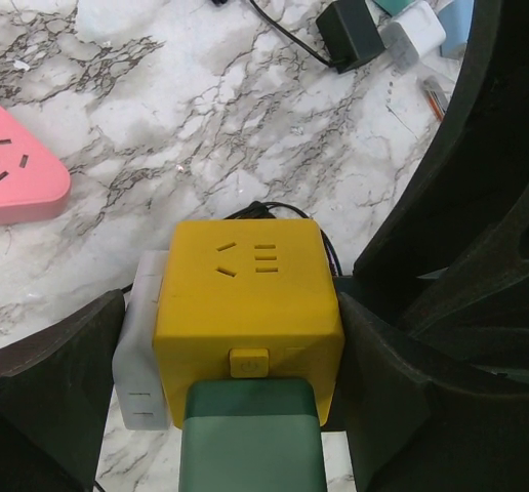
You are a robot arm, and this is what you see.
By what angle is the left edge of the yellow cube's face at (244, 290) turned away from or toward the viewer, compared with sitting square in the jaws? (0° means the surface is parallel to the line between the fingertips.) Away from the viewer by 1 degree
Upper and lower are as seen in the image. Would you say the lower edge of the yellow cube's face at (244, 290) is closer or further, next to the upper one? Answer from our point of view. Closer
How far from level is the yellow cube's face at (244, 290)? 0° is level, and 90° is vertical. 49 degrees
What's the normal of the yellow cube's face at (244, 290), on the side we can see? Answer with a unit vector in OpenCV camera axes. x=0.02, y=-0.76, z=-0.65
